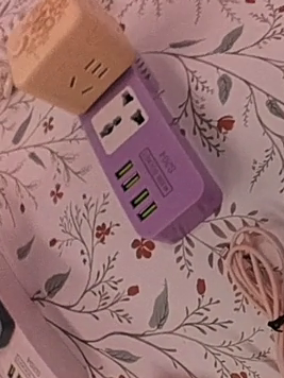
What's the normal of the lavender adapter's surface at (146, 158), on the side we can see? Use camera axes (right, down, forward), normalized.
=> (-0.52, -0.20, -0.83)
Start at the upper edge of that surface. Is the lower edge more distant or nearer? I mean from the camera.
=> Nearer
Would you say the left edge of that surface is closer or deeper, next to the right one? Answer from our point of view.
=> Deeper
